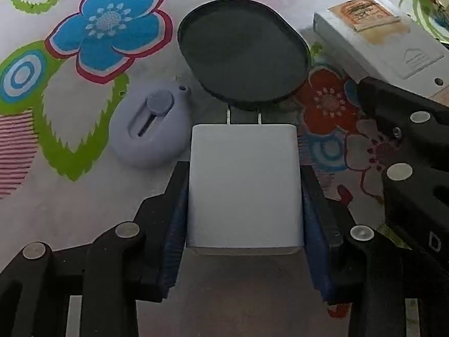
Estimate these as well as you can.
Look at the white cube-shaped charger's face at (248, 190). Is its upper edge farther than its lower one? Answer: Yes
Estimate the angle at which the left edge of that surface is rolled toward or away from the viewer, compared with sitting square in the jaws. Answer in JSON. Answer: {"direction": "away", "degrees": 2}
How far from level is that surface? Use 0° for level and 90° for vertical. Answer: 2 degrees
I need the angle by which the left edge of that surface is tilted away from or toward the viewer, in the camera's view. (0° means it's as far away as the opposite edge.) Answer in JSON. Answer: {"direction": "none", "degrees": 0}
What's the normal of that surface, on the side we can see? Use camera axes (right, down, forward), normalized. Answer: (-0.07, -0.37, -0.93)
